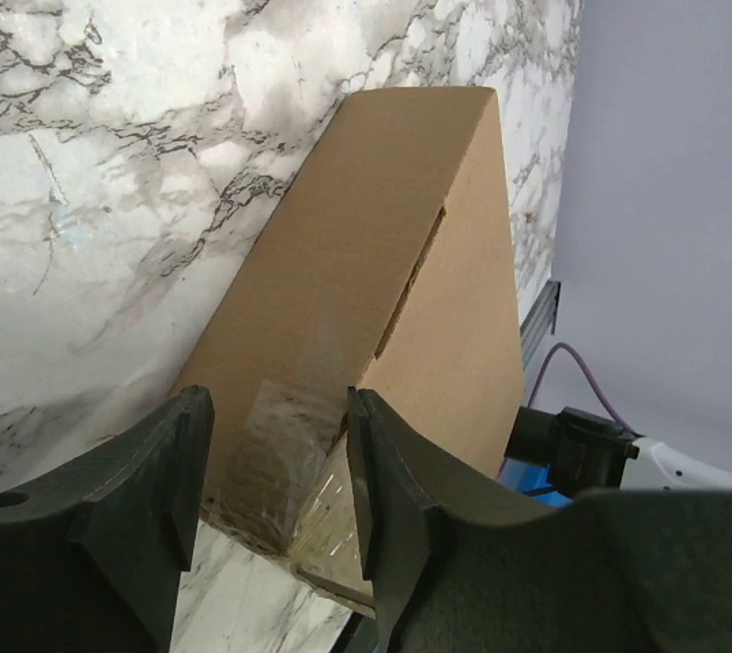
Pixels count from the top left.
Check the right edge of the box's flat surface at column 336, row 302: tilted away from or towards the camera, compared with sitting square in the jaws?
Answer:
towards the camera
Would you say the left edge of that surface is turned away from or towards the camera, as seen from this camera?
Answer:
away from the camera
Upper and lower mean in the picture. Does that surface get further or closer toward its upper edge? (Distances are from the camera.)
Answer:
further
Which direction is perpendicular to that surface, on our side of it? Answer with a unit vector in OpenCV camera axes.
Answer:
(-0.24, -0.49, -0.84)
